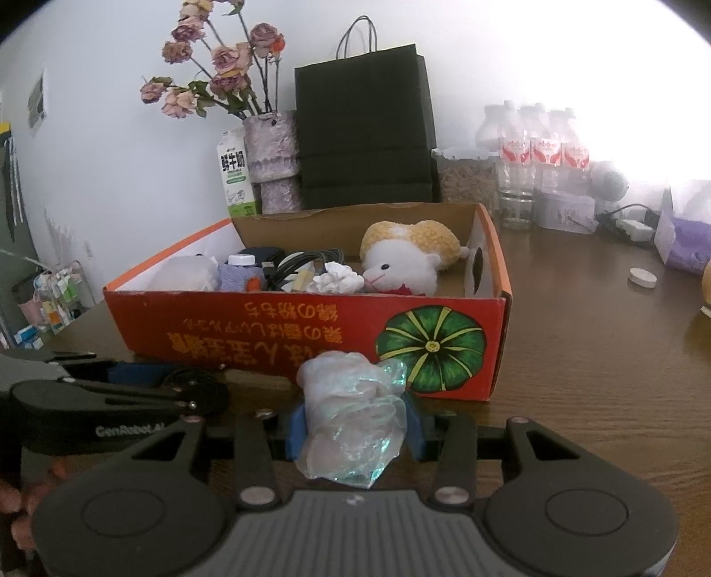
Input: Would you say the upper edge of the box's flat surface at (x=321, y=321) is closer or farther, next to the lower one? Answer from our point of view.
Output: closer
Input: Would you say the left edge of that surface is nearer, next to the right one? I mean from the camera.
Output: no
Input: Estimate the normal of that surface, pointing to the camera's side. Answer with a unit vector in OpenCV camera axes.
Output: x=-0.27, y=0.48, z=-0.84
